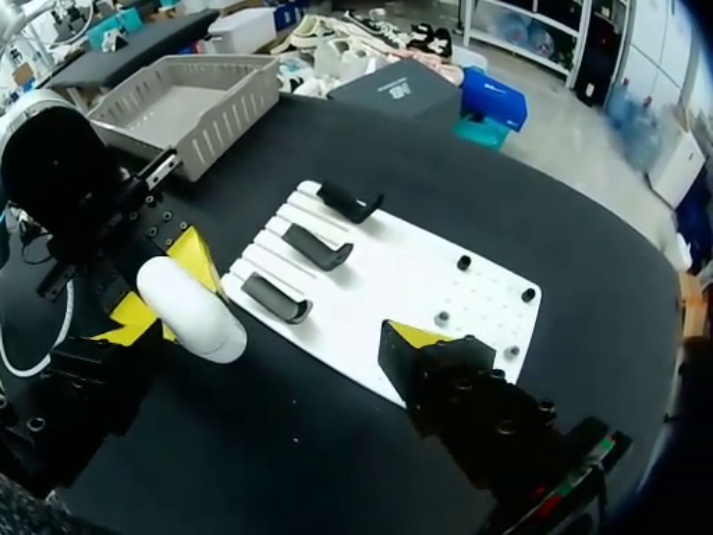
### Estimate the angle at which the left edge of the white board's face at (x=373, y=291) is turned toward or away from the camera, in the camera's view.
5° toward the camera

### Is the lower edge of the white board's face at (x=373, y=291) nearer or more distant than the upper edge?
nearer

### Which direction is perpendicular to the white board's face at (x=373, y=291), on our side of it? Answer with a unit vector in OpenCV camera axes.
(0.02, -0.43, -0.90)

